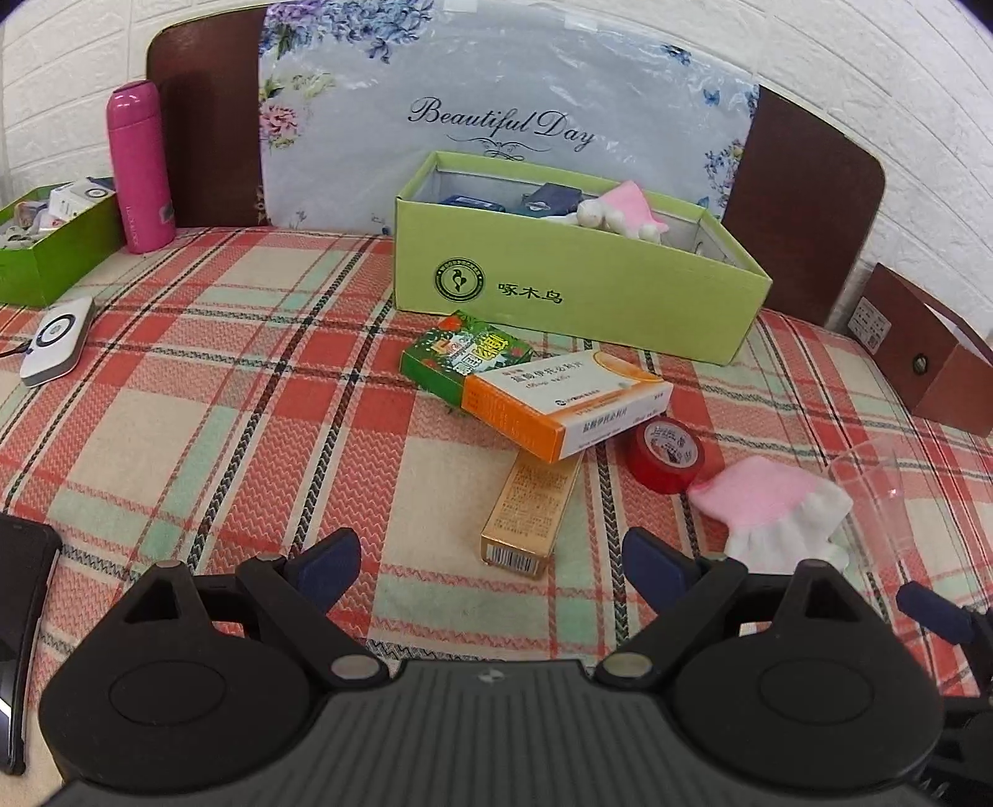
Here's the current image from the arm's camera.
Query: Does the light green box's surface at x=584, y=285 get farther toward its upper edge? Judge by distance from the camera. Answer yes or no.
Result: no
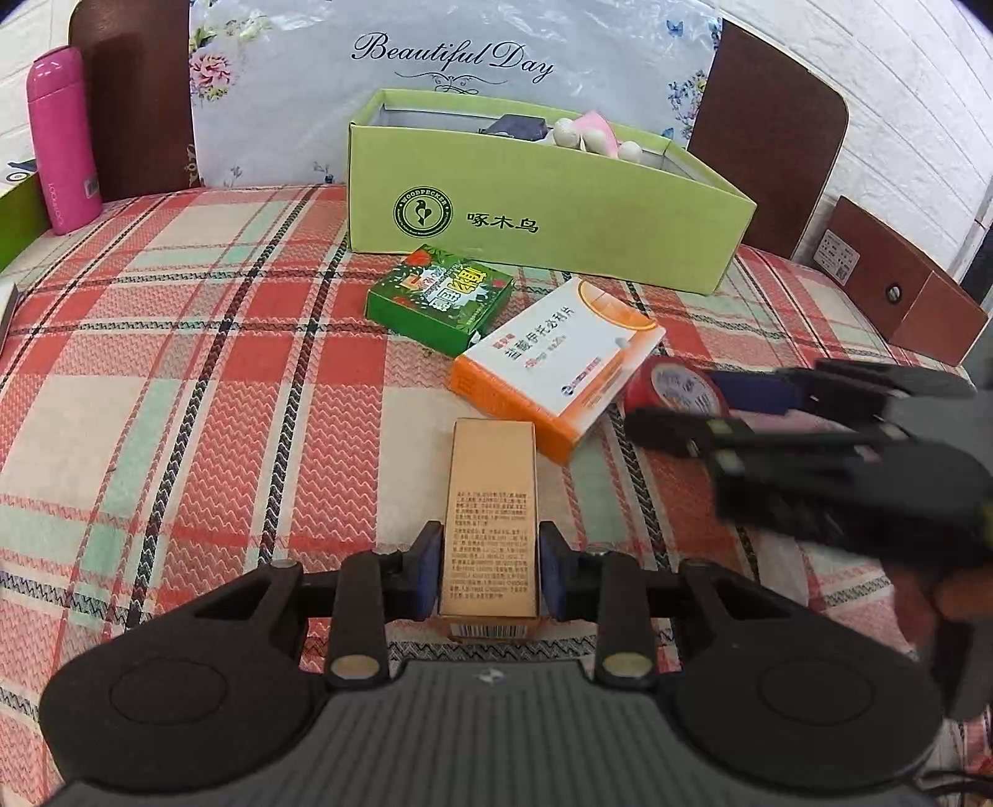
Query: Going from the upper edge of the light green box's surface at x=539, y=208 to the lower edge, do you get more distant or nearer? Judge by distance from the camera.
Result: more distant
